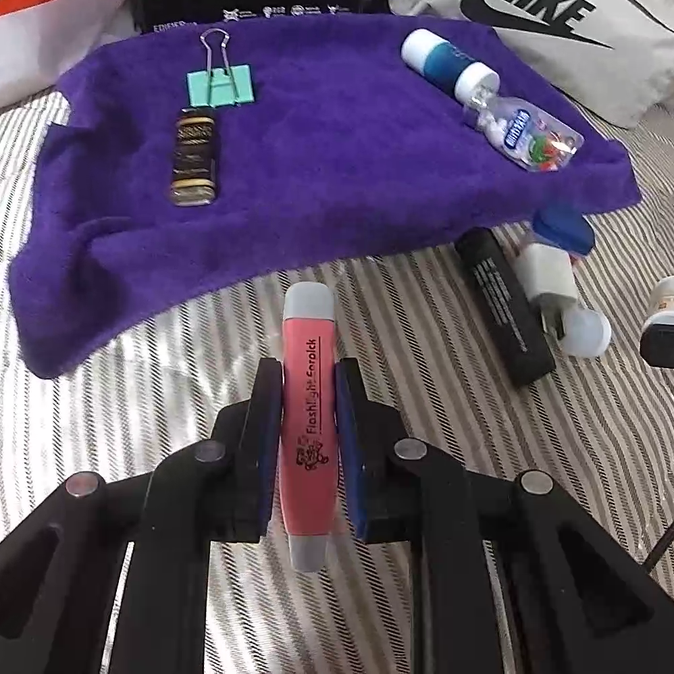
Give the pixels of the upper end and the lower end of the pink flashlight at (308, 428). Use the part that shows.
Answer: (307, 281) and (308, 572)
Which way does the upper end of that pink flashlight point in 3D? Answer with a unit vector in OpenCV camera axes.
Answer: (-0.03, -0.95, 0.31)
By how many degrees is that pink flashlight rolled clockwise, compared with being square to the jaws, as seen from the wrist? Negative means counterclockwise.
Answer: 0
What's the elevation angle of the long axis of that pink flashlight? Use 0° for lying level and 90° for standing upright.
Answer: 7°.
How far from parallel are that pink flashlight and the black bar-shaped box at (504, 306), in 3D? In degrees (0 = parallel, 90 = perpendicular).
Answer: 12°.
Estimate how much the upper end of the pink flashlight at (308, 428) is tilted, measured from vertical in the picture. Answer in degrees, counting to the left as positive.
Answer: 0
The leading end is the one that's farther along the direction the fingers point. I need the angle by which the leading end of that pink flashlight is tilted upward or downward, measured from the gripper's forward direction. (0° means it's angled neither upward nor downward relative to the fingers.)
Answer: Upward by 47°.
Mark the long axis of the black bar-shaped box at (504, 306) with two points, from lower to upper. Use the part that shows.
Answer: (534, 382) and (470, 231)
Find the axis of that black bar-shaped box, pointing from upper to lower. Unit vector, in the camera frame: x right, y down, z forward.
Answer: (0.22, 0.90, -0.38)
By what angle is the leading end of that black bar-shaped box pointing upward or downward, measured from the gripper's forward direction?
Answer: Upward by 41°.
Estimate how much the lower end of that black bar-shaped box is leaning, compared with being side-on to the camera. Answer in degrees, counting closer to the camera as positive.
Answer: 19
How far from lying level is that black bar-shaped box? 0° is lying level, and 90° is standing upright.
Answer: 1°.
